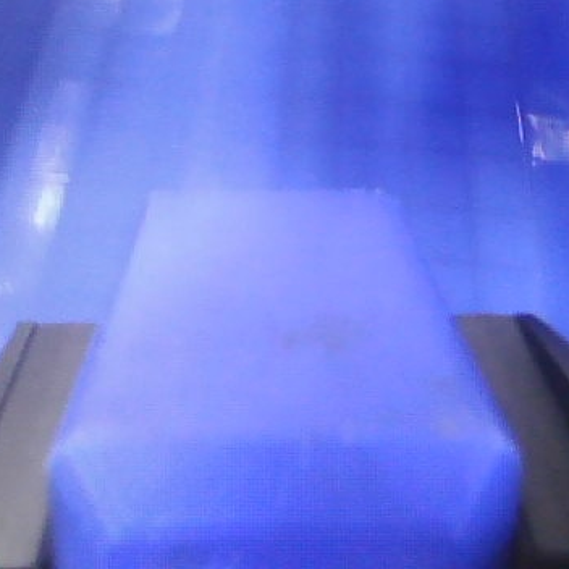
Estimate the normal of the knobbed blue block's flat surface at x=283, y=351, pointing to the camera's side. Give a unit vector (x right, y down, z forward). [0.00, -0.84, -0.55]
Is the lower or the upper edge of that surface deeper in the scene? Upper.
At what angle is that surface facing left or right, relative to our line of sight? 0°.
